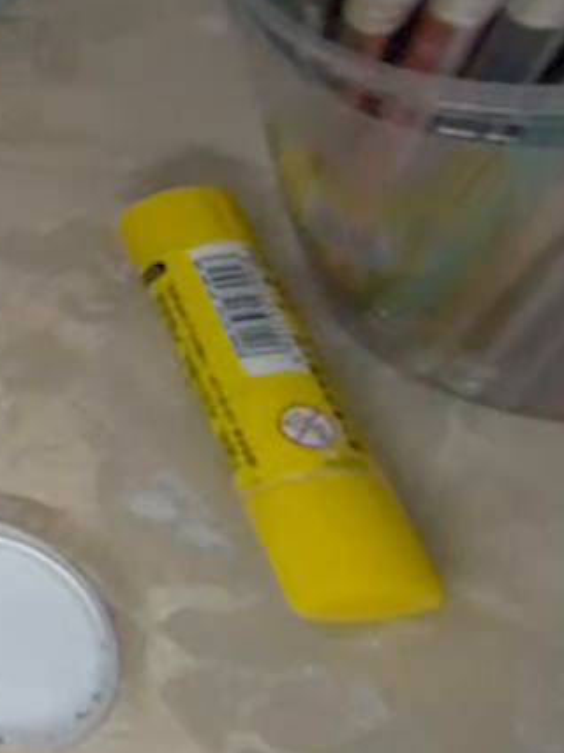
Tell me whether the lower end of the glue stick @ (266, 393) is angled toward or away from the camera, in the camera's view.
Toward the camera.
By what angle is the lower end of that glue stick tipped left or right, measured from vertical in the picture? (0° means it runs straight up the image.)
Right by 26 degrees.
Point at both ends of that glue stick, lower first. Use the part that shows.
(377, 620) and (168, 191)
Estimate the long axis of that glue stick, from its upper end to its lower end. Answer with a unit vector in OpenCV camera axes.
x=0.31, y=0.91, z=-0.29
